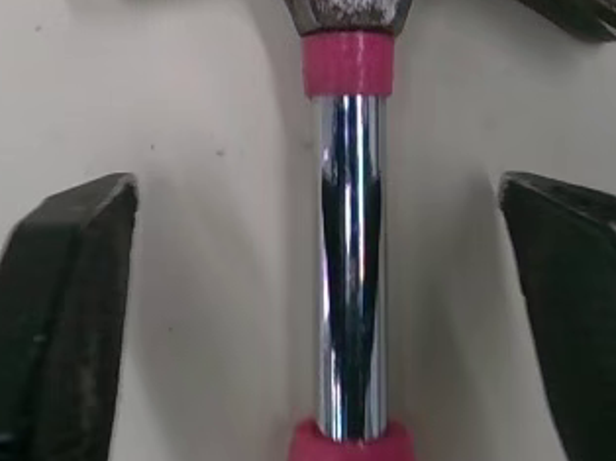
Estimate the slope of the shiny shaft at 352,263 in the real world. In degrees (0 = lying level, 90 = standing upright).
1 degree

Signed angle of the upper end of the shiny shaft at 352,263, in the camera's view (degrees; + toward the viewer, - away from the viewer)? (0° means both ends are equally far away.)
10

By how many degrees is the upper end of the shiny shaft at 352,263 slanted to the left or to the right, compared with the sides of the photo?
0 degrees

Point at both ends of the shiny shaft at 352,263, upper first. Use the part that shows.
352,96 and 351,441

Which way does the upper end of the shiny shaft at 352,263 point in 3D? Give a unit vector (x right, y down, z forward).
(0.01, -0.99, -0.12)

